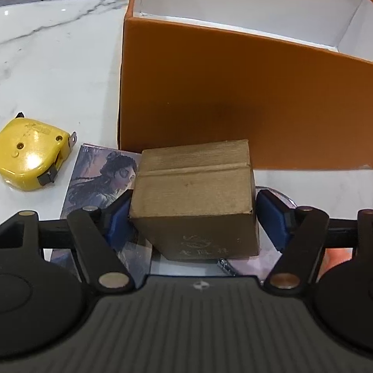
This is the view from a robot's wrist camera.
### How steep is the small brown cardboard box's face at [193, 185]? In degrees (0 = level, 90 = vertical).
23 degrees

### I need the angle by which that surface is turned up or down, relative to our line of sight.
Up by 34 degrees

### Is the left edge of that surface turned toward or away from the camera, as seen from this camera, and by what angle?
Away by 13 degrees

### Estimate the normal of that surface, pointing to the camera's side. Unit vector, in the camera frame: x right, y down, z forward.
[-0.21, -0.54, -0.81]

